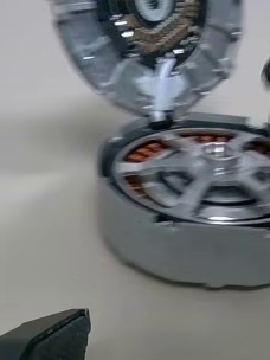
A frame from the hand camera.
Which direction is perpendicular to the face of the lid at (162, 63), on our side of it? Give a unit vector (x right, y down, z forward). x=0.43, y=-0.02, z=-0.90
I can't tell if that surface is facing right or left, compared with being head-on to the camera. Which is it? Right
